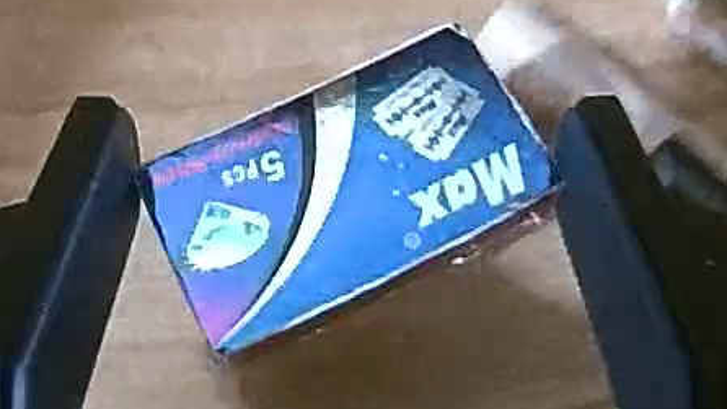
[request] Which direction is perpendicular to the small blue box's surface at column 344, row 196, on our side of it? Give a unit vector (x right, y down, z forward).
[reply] x=-0.12, y=-0.38, z=-0.92
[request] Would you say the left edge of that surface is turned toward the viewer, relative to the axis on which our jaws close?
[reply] Nope.
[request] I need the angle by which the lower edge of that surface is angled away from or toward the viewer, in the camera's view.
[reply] Toward the viewer by 23°.
